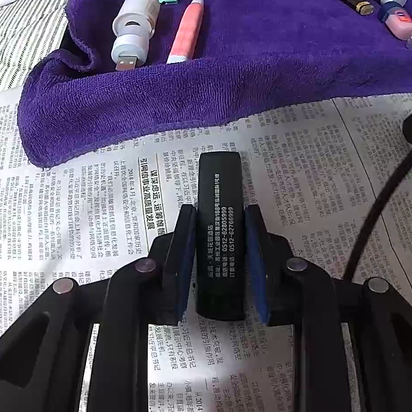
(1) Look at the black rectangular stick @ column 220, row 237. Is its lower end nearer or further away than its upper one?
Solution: Nearer.
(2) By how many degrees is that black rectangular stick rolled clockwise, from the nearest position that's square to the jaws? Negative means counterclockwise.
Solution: -2
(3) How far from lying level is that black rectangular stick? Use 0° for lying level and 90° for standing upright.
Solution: 1 degree.
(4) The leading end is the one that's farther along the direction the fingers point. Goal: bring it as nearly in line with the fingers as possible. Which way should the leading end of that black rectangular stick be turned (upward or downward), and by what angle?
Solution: Turn it 46 degrees downward.
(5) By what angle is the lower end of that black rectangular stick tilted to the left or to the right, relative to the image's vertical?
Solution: 2 degrees to the right.
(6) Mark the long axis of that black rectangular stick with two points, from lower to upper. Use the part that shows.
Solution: column 222, row 321 and column 218, row 151
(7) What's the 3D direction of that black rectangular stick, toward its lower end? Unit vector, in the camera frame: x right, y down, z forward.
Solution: (0.01, 0.96, -0.27)
